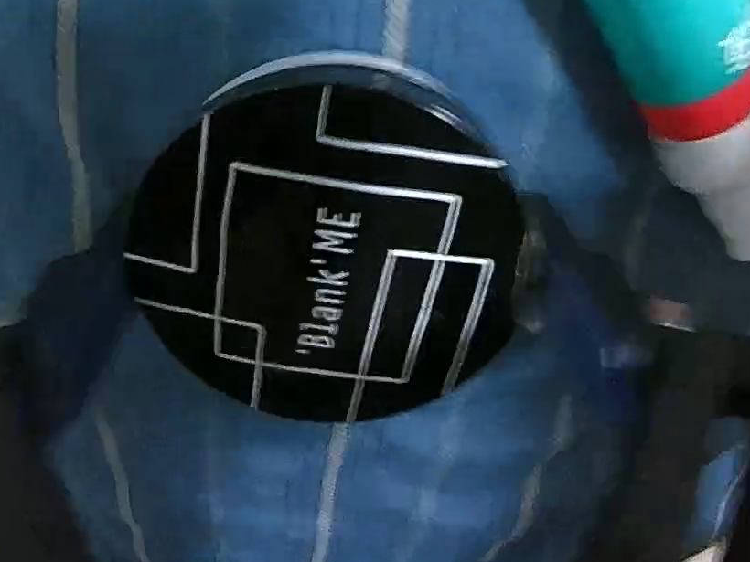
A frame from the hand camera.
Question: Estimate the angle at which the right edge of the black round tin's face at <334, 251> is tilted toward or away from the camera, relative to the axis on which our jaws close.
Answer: 0°

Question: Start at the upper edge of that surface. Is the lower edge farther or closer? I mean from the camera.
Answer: farther

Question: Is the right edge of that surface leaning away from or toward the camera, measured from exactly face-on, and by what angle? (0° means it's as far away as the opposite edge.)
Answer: away from the camera by 1°

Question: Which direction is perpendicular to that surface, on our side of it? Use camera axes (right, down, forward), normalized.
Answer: (0.08, 0.53, -0.85)

